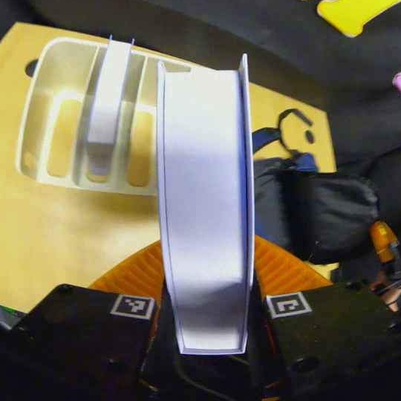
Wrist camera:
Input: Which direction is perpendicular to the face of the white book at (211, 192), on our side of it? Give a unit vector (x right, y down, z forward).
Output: [-0.01, 0.14, -0.99]
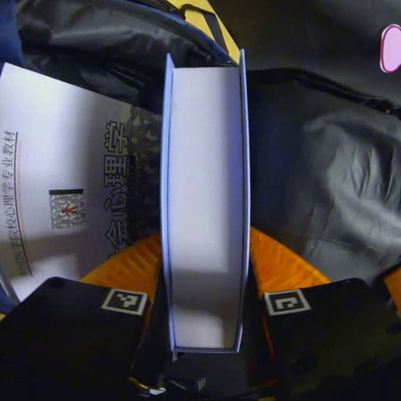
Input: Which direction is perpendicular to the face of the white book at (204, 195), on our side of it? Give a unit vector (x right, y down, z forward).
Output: [-0.08, 0.05, -1.00]
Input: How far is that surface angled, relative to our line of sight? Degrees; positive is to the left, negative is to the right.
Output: 4
